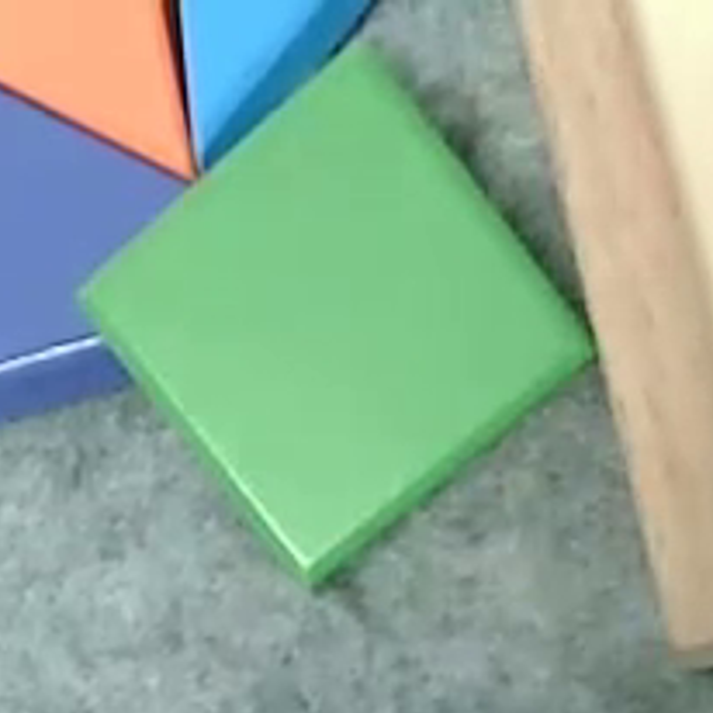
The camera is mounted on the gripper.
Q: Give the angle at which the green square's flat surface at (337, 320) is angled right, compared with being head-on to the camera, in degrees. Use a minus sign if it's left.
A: -1
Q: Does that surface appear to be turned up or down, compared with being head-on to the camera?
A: up
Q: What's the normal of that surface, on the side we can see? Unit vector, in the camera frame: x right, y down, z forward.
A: x=-0.01, y=-0.31, z=-0.95
